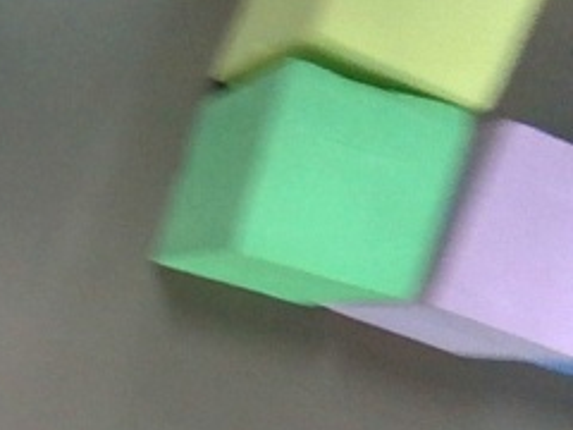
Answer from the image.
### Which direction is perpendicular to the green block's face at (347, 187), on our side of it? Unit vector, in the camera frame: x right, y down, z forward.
[0.49, -0.07, -0.87]

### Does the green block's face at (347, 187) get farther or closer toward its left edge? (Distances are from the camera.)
closer

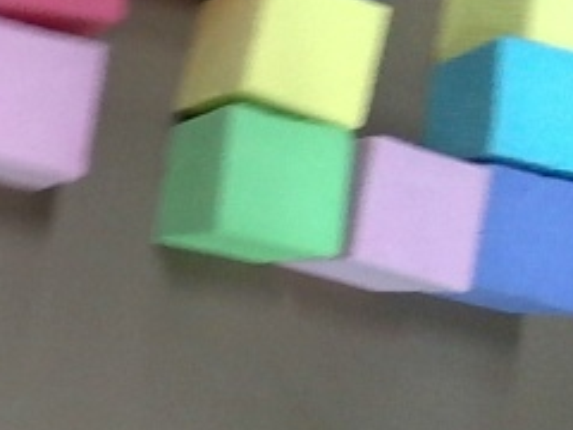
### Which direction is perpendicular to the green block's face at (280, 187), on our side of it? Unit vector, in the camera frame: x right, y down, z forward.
[0.54, -0.07, -0.84]

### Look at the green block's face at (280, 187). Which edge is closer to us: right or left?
the left edge

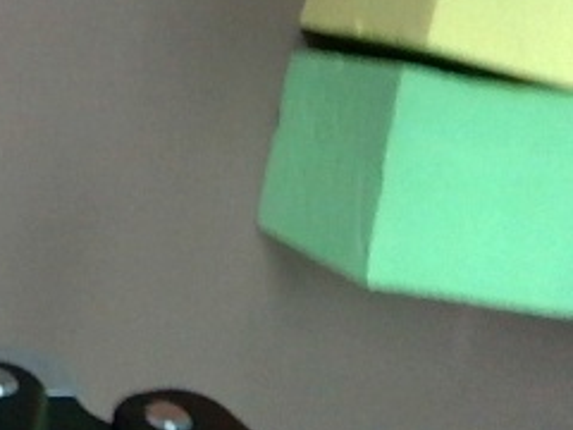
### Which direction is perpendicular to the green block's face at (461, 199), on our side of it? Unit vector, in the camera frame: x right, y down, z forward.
[0.44, 0.25, -0.86]

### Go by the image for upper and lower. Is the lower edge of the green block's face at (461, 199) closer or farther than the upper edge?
farther

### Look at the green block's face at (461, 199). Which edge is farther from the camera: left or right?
the right edge

